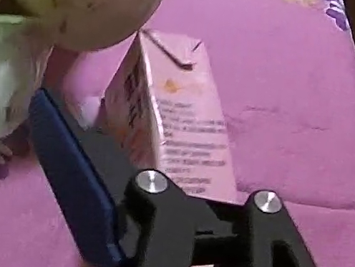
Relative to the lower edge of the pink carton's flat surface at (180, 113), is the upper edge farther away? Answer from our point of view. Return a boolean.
True
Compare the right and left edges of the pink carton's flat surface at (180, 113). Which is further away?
The right edge.
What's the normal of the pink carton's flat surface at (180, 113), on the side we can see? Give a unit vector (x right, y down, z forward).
[0.46, -0.53, -0.72]
